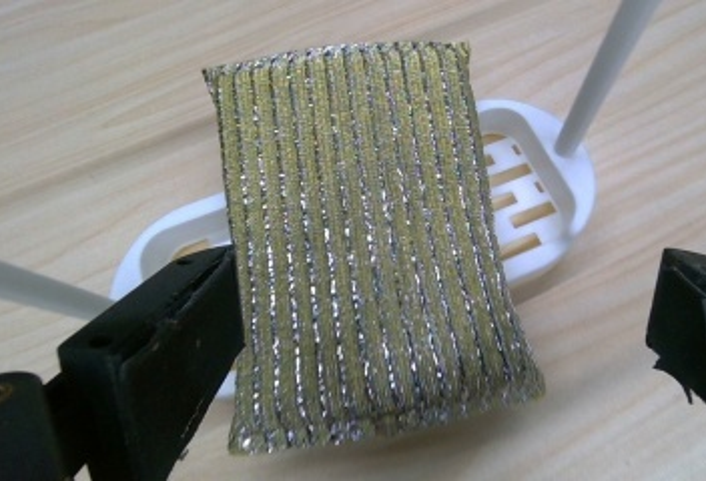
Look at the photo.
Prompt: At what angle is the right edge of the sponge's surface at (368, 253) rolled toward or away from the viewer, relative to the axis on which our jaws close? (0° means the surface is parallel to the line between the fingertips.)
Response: 0°

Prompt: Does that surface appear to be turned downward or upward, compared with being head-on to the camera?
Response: Up

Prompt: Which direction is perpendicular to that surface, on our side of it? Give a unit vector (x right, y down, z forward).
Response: (-0.11, -0.27, -0.96)

